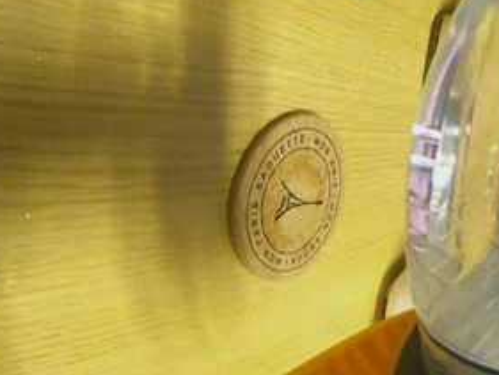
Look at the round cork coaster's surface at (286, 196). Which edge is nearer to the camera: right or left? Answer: Left.
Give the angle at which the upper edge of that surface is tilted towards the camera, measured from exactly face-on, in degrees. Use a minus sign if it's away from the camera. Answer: 8
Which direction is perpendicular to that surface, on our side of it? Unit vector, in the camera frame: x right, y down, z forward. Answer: x=0.76, y=0.08, z=-0.65
